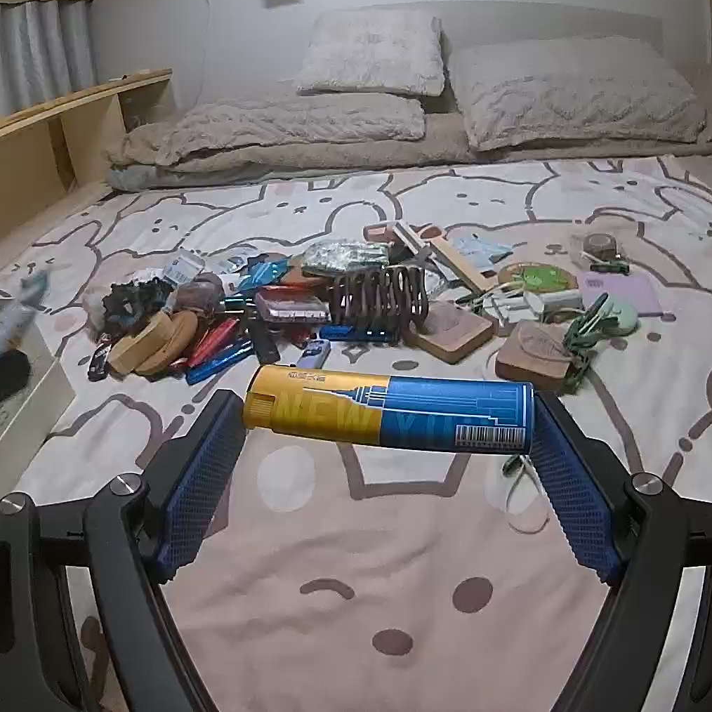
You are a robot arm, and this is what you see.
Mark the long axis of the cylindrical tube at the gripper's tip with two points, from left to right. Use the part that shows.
(245, 392) and (533, 422)
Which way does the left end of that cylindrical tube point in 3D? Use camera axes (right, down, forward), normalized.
[-0.96, -0.09, 0.28]
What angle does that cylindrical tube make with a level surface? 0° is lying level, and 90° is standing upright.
1 degree
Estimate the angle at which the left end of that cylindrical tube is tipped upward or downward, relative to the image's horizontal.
up by 6 degrees
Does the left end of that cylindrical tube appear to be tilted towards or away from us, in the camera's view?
away
